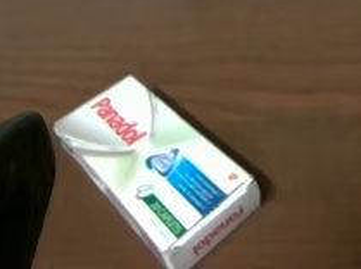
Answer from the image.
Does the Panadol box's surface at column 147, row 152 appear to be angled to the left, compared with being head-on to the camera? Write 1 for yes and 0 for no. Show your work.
Normal (right, down, forward): x=-0.27, y=-0.66, z=-0.70
Result: 1
